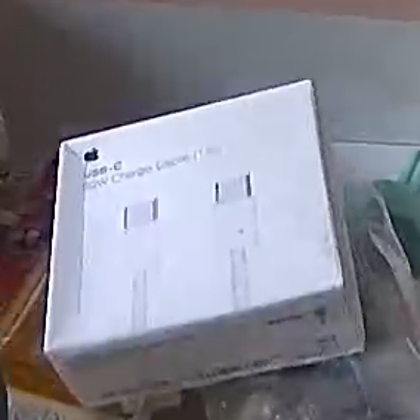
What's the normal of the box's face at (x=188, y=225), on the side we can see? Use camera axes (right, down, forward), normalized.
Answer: (-0.32, -0.63, -0.71)
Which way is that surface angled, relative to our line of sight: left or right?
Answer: Left.
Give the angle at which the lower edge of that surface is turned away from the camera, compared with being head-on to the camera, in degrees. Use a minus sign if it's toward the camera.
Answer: -41
